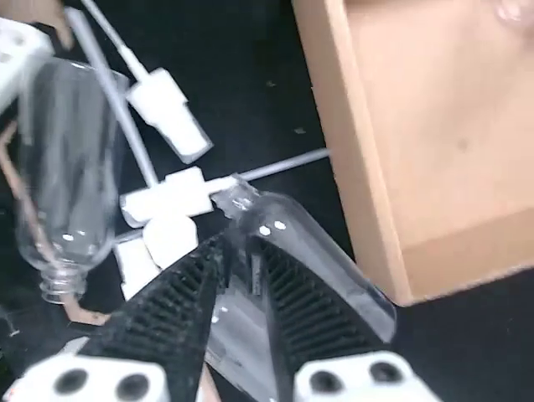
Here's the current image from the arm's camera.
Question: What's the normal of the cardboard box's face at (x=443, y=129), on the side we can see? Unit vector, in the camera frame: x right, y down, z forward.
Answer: x=0.14, y=0.17, z=-0.97

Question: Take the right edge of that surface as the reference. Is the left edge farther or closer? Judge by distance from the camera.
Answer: Closer

